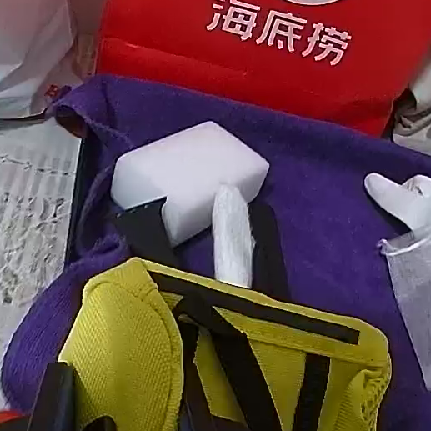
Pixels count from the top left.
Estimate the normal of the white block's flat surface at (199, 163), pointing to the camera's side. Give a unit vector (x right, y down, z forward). [0.30, -0.68, -0.67]
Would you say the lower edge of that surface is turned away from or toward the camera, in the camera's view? Toward
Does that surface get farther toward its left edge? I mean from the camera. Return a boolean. False
